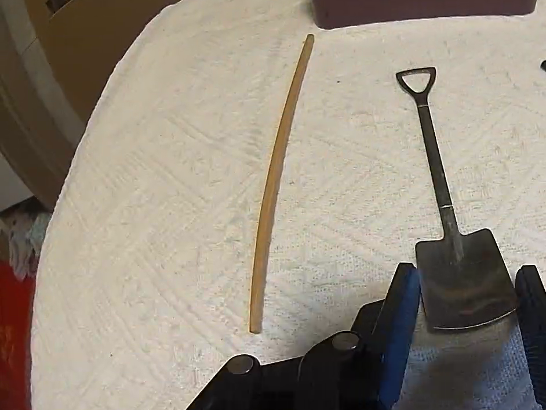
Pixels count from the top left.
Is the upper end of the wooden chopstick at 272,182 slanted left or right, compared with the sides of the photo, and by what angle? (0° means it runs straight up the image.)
11 deg right
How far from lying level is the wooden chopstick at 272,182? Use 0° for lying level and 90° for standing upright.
0 deg
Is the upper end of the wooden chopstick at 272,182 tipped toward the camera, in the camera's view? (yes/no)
No
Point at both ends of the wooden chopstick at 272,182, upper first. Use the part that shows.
312,34 and 255,333
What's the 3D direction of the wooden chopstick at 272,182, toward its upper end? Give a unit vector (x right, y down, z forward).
(0.15, -0.83, 0.54)
